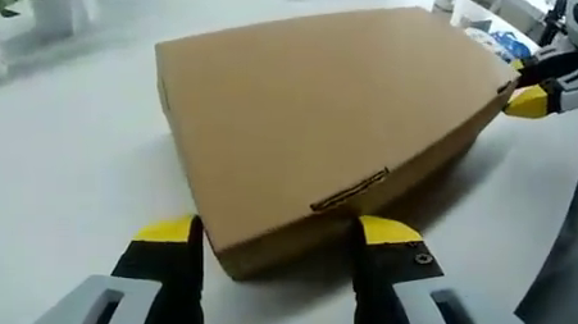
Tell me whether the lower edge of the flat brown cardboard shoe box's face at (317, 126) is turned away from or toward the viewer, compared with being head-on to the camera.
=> toward
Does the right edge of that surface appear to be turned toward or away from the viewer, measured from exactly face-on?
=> away
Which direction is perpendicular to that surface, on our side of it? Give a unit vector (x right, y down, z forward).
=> [0.08, -0.57, -0.82]
